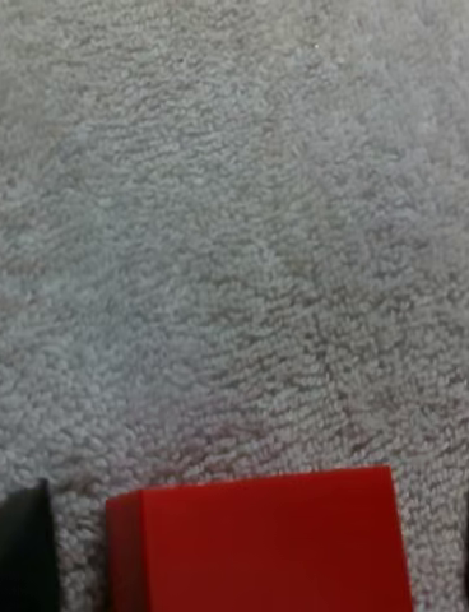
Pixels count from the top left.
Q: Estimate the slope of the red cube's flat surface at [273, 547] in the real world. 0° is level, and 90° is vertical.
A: 6 deg
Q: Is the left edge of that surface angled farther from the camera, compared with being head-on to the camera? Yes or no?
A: No
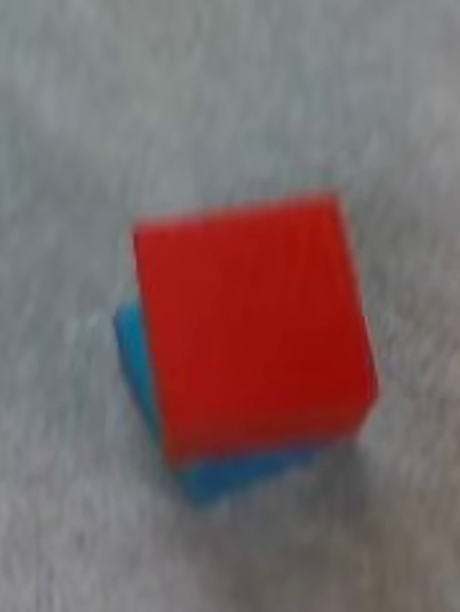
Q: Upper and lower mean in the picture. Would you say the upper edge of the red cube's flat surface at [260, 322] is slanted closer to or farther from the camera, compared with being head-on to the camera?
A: Farther
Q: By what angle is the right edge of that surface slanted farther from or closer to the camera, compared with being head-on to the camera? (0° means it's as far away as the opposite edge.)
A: 6 deg farther
